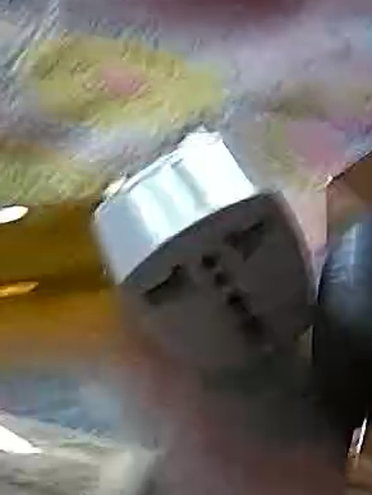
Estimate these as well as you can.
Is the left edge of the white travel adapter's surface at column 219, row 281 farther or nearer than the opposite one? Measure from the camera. Nearer.
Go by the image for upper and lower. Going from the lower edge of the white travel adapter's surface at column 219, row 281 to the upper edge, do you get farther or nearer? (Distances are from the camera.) Nearer.
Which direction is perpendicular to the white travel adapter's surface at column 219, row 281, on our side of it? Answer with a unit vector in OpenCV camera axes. [0.25, 0.48, -0.84]
